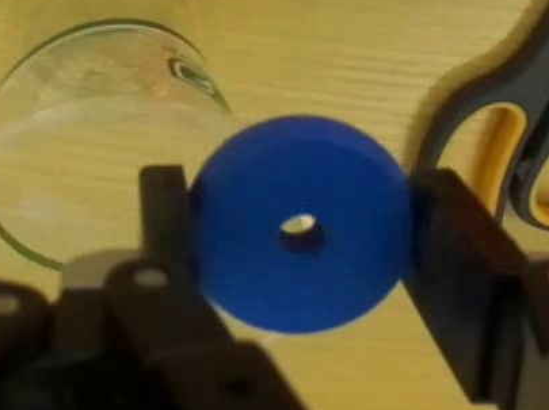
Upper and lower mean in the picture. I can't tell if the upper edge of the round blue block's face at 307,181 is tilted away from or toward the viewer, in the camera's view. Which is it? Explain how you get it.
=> Normal (right, down, forward): [0.13, 0.29, -0.95]
Result: toward
